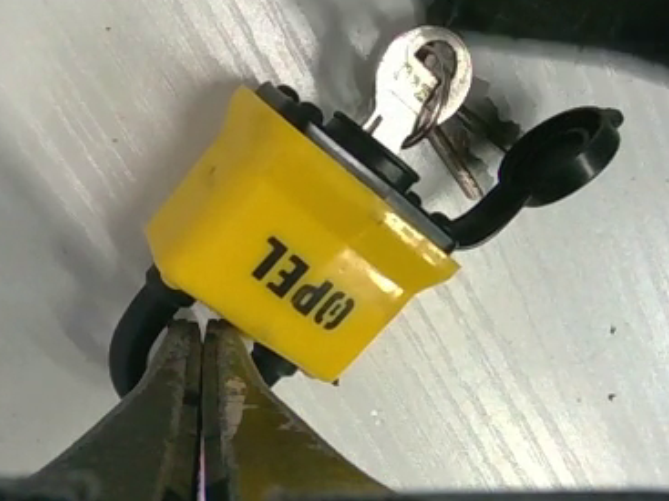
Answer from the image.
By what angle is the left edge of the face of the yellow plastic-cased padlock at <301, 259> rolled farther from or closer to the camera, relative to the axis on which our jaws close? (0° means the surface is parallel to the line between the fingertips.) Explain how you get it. Normal (right, down, forward): x=0.24, y=0.34, z=-0.91
Line between the fingertips: x=0.99, y=-0.01, z=0.15
Result: closer by 5 deg
